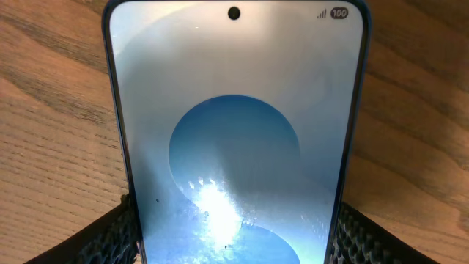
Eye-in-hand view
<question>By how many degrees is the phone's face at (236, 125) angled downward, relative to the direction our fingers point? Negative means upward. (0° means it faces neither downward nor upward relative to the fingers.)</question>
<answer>-7</answer>
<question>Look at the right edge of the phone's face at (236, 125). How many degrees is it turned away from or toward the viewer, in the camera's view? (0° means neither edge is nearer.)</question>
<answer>Toward by 2 deg.</answer>
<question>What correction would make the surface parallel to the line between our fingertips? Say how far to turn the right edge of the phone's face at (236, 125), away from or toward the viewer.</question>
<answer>Turn it away from the viewer by 1 deg.</answer>
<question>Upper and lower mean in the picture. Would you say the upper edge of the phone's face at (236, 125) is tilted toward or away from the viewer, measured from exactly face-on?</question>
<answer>Toward.</answer>
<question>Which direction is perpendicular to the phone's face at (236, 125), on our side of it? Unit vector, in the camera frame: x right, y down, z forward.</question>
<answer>(-0.04, 0.33, -0.94)</answer>
